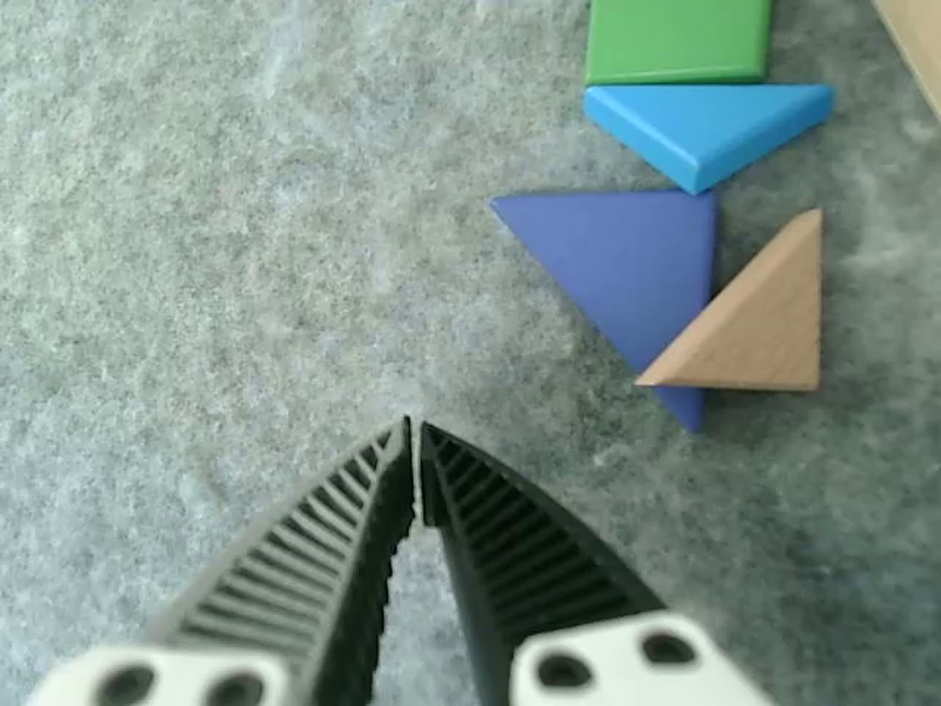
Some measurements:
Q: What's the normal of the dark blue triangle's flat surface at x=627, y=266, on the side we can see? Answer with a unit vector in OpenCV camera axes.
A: x=-0.29, y=-0.07, z=-0.96
